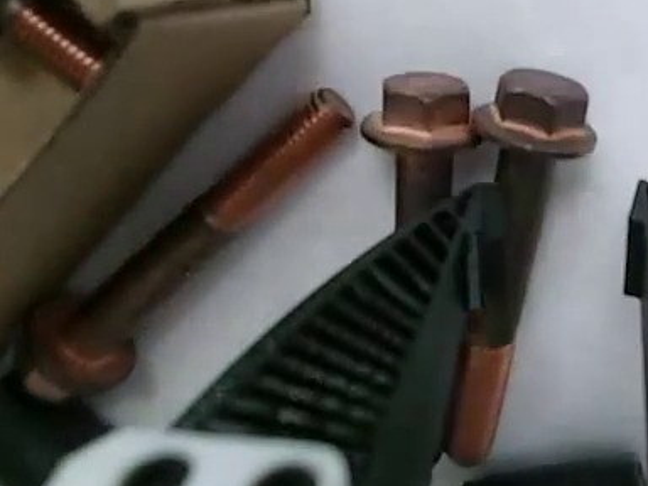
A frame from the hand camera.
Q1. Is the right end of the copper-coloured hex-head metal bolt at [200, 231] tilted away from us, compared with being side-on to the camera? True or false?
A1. false

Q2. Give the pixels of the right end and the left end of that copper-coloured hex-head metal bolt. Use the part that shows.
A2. [341, 98] and [31, 393]

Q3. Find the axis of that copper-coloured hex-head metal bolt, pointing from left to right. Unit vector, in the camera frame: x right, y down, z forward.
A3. x=0.67, y=-0.63, z=-0.39

